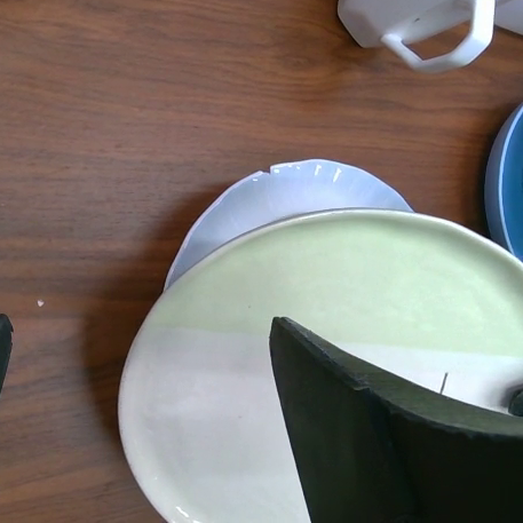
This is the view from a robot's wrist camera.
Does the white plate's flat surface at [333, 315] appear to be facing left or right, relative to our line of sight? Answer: right
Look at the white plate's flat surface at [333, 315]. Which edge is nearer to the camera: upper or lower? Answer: the upper edge
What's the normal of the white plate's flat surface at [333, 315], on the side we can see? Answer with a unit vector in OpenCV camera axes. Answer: [0.20, 0.28, -0.94]
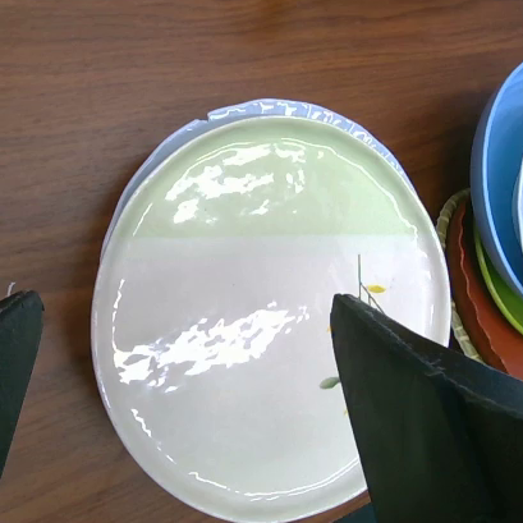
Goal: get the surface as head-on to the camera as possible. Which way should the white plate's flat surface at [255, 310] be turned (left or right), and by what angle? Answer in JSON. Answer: {"turn": "left", "degrees": 27}
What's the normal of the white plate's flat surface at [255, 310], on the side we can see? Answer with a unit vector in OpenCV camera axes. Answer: [0.47, 0.01, -0.88]
